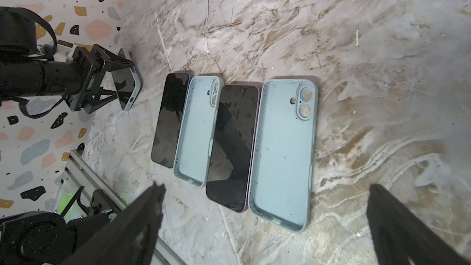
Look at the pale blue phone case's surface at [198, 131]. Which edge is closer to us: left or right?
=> The right edge
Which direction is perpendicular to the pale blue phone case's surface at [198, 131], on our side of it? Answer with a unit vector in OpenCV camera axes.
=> x=-0.65, y=-0.05, z=-0.76
